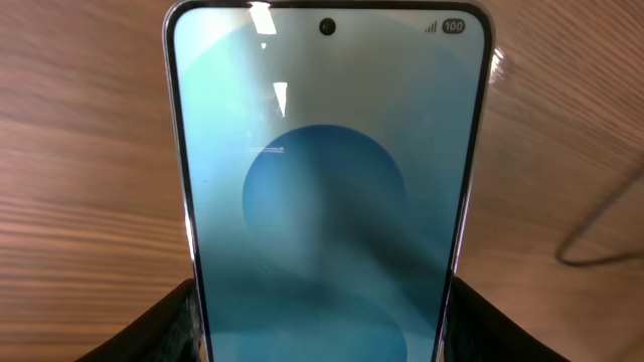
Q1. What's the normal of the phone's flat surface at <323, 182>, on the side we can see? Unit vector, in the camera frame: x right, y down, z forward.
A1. (-0.01, 0.31, -0.95)

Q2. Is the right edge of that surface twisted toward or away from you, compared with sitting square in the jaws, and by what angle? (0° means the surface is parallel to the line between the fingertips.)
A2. 0 degrees

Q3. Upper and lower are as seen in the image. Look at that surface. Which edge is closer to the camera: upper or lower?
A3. upper

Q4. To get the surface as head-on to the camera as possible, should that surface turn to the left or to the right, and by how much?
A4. 0 degrees

